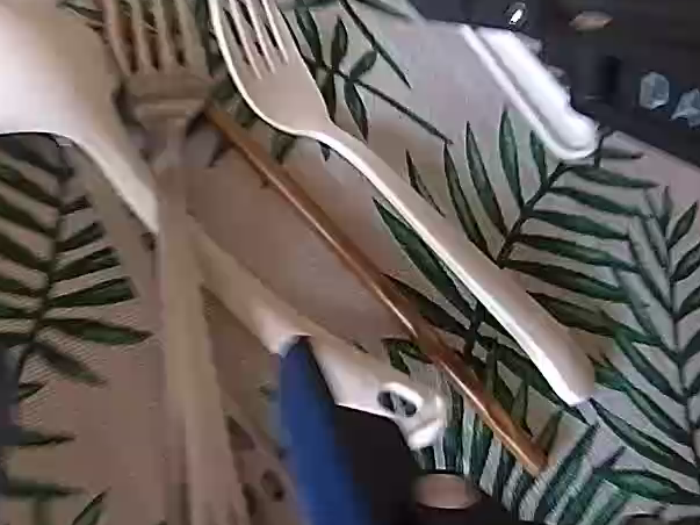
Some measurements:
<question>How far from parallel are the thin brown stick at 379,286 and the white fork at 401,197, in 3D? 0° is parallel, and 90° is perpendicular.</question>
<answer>2 degrees.</answer>
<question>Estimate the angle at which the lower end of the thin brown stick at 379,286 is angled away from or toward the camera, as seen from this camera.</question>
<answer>8 degrees toward.</answer>
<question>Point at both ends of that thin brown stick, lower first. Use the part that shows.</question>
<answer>543,471 and 207,104</answer>
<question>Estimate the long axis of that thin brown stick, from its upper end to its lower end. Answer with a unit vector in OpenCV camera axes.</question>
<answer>[0.67, 0.72, -0.17]</answer>
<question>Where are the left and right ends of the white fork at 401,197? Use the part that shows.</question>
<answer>195,9 and 593,395</answer>
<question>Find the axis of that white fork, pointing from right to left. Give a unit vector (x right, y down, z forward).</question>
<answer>[-0.68, -0.70, 0.20]</answer>
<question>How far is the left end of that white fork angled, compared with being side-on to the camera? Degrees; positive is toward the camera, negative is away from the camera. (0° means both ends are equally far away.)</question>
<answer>-15</answer>
